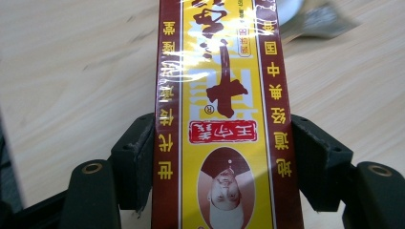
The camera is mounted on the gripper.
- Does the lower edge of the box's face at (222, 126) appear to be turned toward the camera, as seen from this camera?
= Yes.
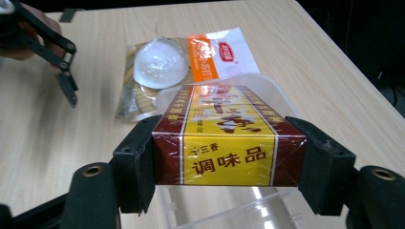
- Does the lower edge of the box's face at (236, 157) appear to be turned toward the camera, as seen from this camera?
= No.
